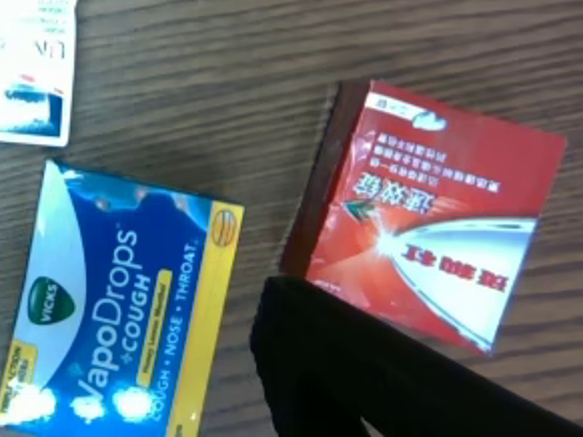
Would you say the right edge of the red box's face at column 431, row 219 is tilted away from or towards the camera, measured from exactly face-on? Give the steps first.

Normal (right, down, forward): x=0.35, y=0.15, z=-0.93
Result: Away.

